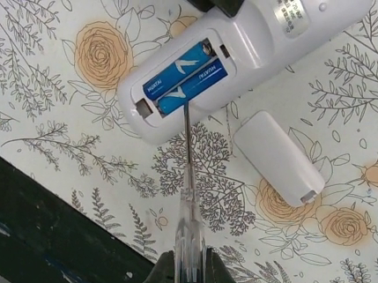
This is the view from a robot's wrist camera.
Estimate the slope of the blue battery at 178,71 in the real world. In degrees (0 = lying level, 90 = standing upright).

0°

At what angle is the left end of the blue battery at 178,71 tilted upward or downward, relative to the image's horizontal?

36° downward

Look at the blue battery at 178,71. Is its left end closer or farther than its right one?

Farther

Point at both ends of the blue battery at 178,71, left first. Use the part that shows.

146,95 and 211,47

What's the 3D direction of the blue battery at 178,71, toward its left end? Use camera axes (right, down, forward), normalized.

[-0.80, 0.48, 0.36]

